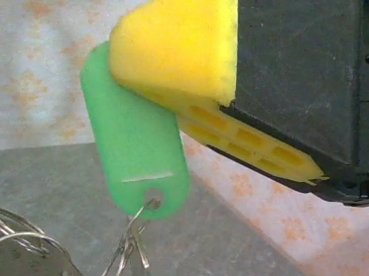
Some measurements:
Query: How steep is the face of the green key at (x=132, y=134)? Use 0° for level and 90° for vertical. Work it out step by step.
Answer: Normal (right, down, forward): x=-0.16, y=-0.17, z=-0.97
Up: x=0.36, y=-0.83, z=-0.42
Result: 60°
